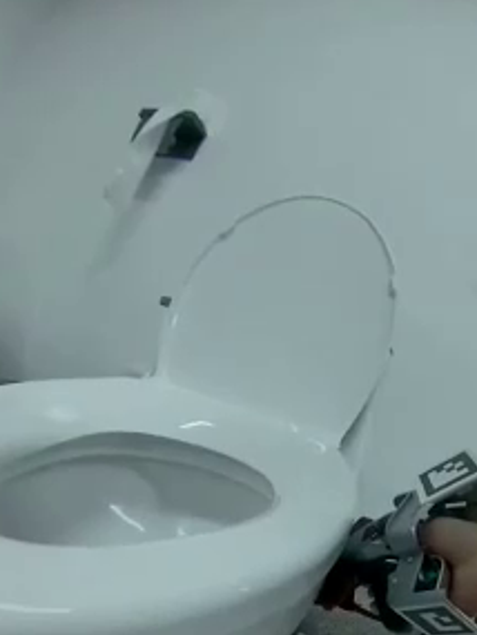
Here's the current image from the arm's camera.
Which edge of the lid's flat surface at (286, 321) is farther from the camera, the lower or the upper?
upper

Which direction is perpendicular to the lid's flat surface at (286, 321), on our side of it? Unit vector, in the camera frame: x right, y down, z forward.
x=-0.20, y=-0.42, z=-0.88

